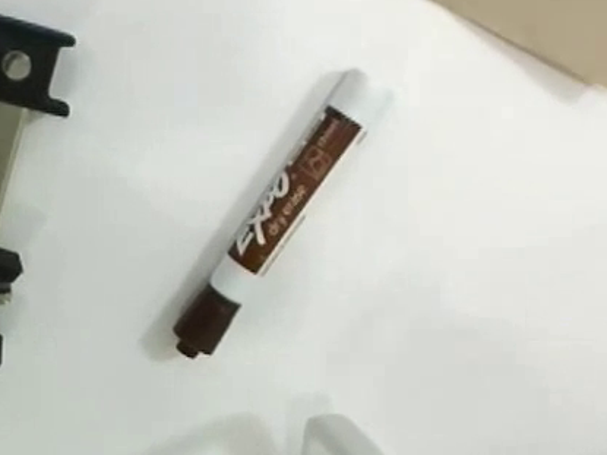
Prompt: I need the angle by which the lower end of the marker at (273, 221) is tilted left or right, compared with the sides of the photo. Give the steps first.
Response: Ends: lower (183, 354); upper (371, 78)
Result: left by 34°

